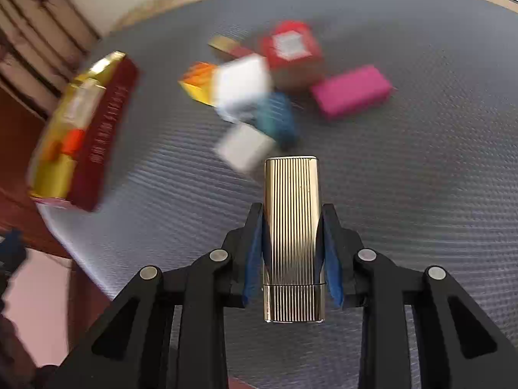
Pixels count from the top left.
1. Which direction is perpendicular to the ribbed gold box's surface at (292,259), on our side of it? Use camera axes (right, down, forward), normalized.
[-0.18, -0.22, -0.96]
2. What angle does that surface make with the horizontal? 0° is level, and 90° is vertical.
10 degrees.
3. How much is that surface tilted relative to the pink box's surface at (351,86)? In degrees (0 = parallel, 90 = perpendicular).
9 degrees.
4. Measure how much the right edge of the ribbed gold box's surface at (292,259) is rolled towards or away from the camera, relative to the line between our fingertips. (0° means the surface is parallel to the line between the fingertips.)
3 degrees towards.
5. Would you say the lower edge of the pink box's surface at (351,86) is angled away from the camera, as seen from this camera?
No.
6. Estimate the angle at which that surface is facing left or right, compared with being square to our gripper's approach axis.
15 degrees left.
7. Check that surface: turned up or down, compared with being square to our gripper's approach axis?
Up.
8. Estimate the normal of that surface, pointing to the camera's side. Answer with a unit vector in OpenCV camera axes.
[-0.34, -0.18, -0.92]
